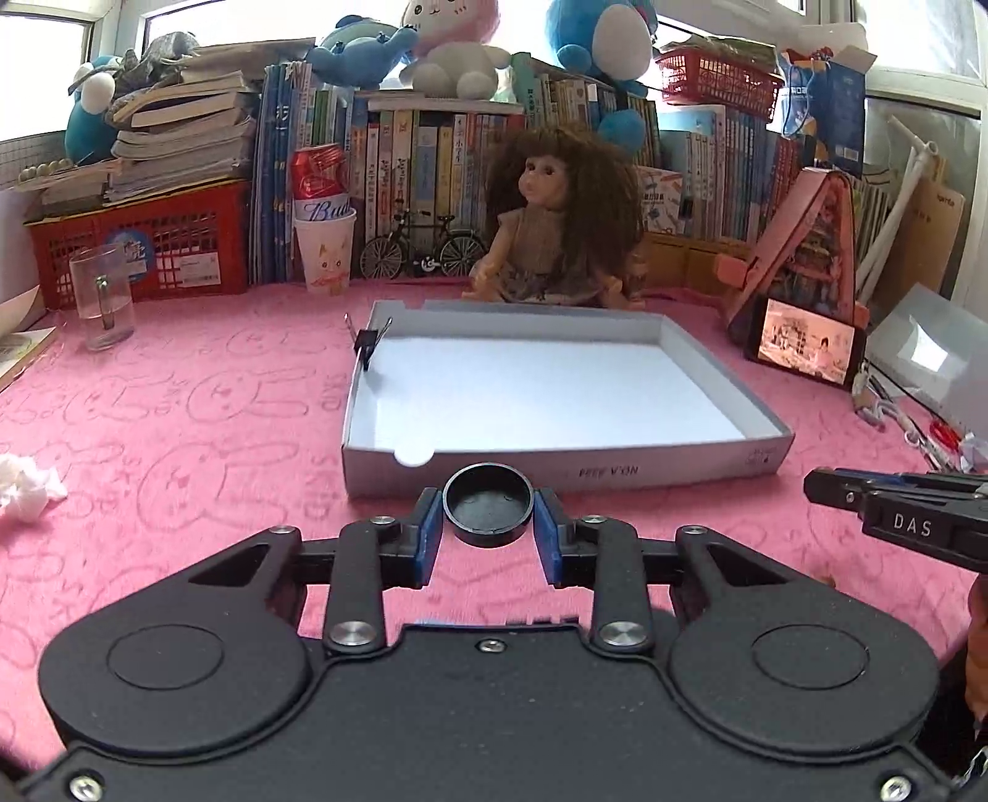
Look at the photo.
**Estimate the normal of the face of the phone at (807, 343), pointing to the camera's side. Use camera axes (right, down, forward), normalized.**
(-0.28, 0.06, -0.96)

